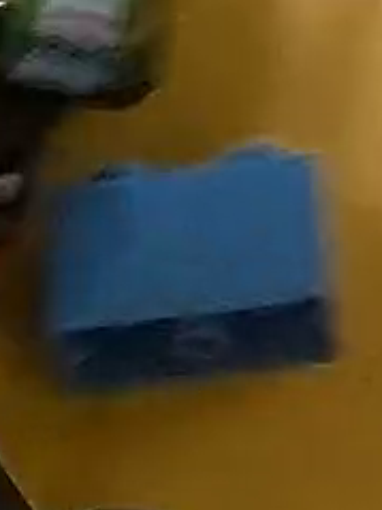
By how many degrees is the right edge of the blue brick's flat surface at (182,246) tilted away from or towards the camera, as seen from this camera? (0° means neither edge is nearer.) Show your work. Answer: Normal (right, down, forward): [-0.07, -0.45, -0.89]
Result: 5° towards the camera
